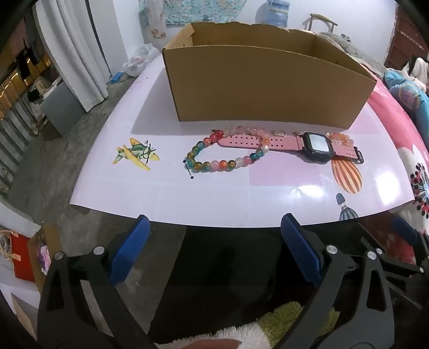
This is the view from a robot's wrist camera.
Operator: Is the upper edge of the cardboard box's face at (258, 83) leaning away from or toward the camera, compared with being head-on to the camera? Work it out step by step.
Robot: Normal (right, down, forward): x=-0.01, y=0.90, z=-0.44
Result: Toward.
